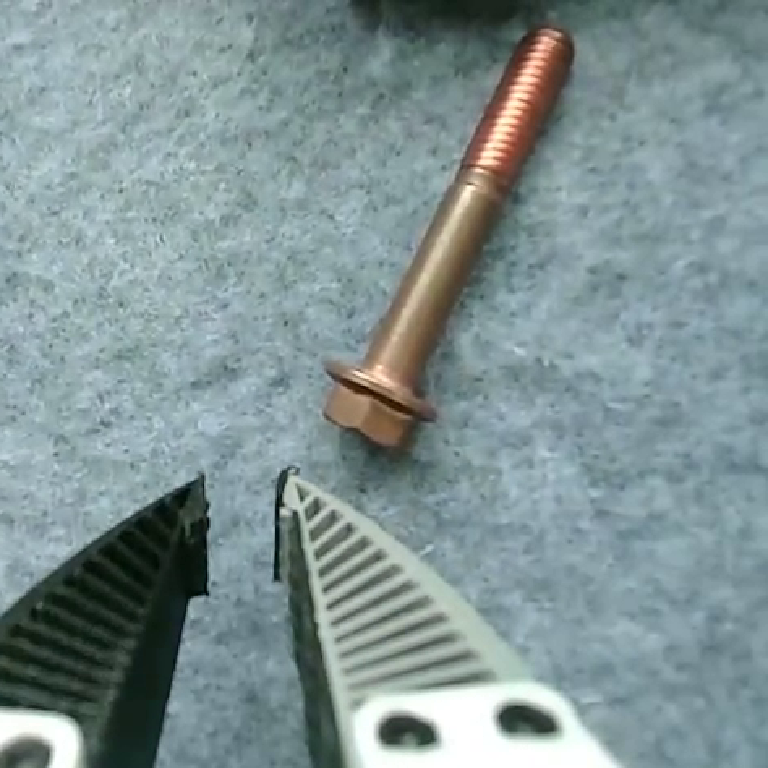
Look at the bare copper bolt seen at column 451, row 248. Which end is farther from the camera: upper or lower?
upper
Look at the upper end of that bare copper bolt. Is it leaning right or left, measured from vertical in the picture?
right
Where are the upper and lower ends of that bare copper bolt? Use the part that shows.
column 558, row 28 and column 360, row 435
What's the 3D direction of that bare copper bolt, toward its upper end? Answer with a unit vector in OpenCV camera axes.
[0.43, -0.90, 0.09]
